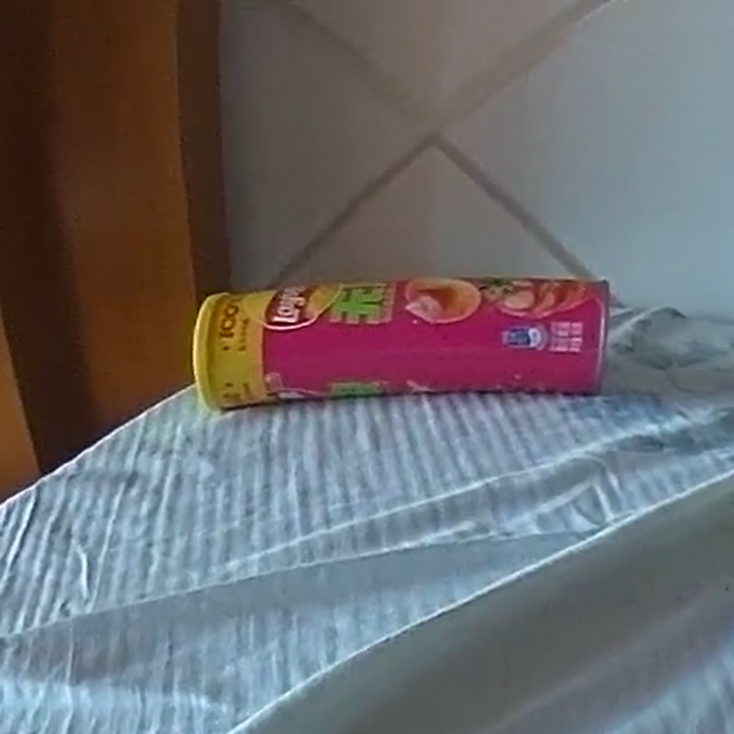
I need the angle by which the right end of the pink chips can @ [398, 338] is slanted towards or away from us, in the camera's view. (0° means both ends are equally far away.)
Towards us by 7 degrees.
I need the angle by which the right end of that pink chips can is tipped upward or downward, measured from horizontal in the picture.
Upward by 3 degrees.
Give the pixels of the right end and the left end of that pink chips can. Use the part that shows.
[608, 339] and [190, 360]
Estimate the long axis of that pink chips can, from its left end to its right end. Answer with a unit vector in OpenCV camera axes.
[0.99, -0.02, -0.14]
